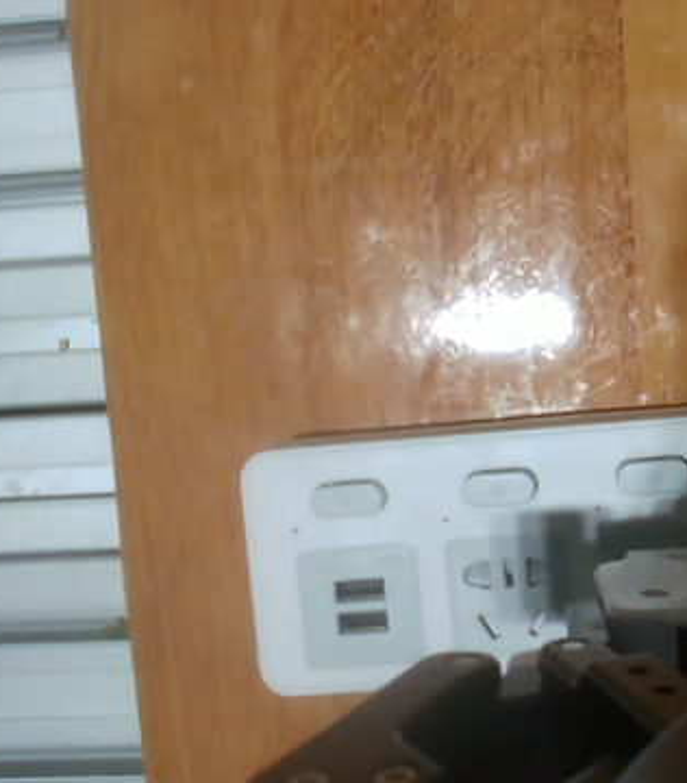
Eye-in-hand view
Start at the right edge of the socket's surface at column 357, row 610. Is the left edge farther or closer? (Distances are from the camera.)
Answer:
farther
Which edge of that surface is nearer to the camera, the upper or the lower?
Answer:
the upper edge
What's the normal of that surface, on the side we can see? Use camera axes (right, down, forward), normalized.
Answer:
[-0.27, 0.08, -0.96]
